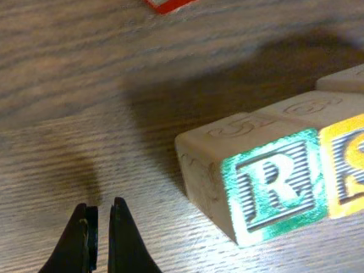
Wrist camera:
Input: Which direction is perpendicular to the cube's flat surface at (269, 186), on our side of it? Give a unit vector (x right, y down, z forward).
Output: (0.40, 0.18, -0.90)
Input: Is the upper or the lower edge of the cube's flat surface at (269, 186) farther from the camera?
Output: Lower.
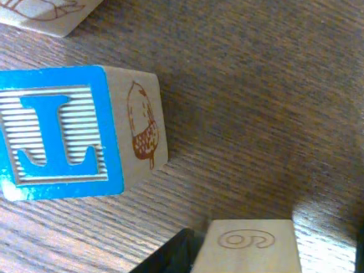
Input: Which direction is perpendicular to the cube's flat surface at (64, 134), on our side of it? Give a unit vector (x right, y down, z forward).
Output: (-0.30, 0.17, -0.94)
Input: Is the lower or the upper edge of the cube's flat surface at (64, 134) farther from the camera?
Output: Lower.
